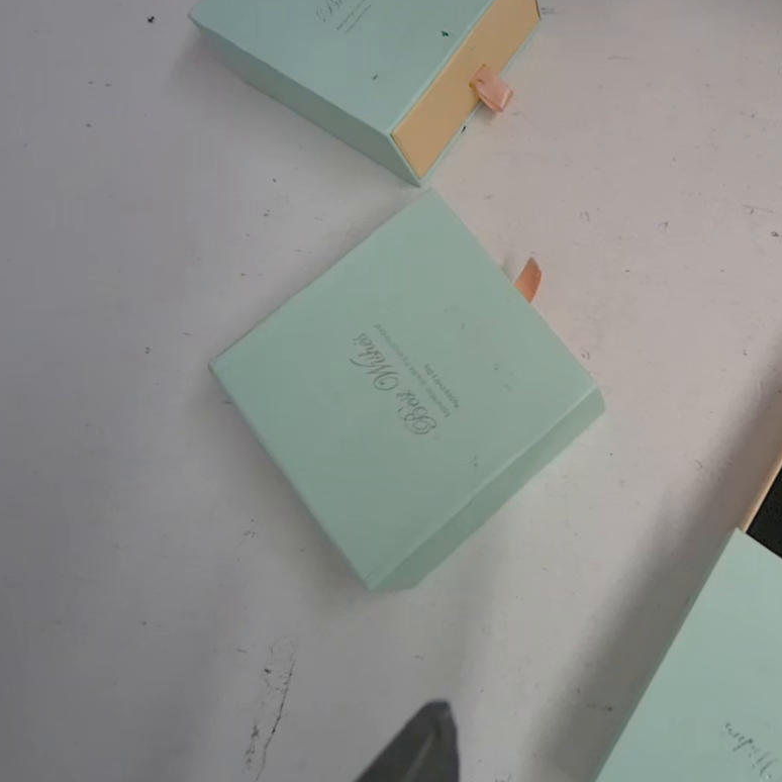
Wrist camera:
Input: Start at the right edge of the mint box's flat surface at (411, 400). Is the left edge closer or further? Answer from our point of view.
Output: further
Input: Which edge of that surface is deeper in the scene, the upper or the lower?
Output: upper
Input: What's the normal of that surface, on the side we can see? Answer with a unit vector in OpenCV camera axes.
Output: (-0.30, -0.16, -0.94)
